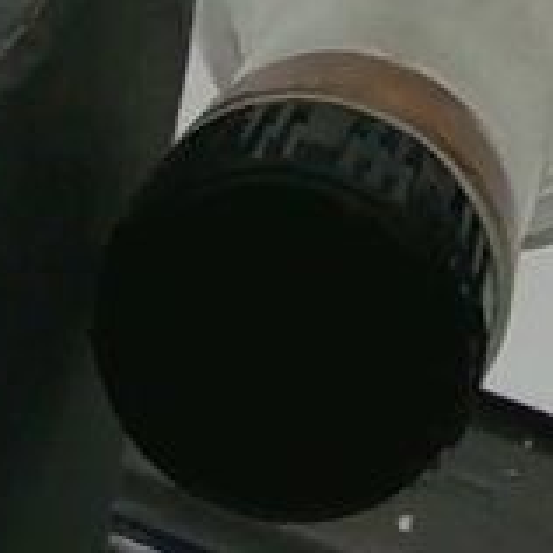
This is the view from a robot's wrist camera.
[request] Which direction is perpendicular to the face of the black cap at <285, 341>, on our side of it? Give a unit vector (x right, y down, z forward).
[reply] x=-0.21, y=0.33, z=-0.92
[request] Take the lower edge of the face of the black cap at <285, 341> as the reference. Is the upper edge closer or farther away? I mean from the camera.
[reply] Closer
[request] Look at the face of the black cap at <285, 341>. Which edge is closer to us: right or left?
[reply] The right edge
